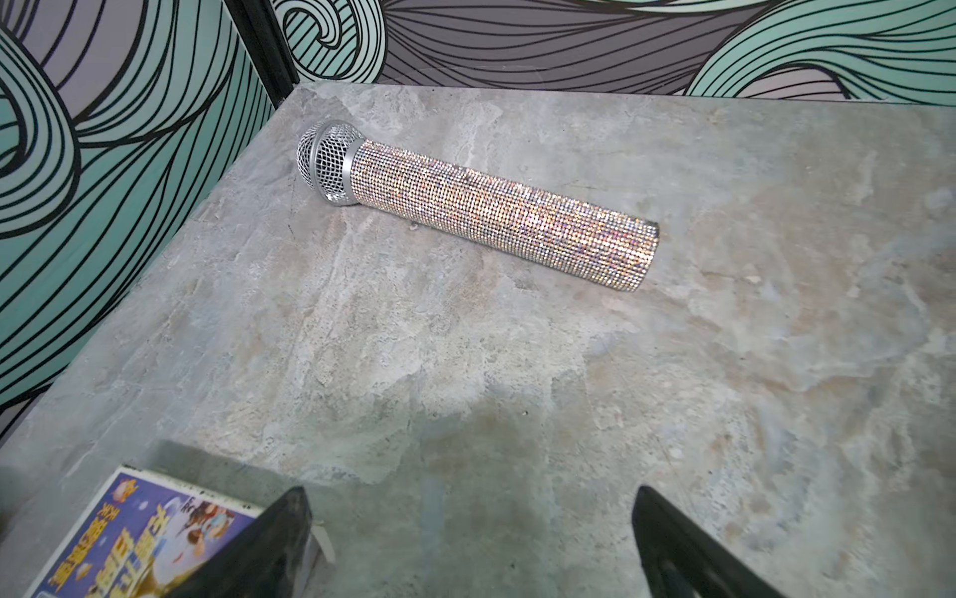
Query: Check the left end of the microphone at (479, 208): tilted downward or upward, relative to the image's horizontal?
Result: Upward
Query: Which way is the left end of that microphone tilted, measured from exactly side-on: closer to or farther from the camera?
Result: Farther from the camera
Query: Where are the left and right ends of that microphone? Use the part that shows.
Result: (297, 150) and (650, 263)
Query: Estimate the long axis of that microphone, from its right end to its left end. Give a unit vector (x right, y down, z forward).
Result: [-0.93, -0.33, 0.19]
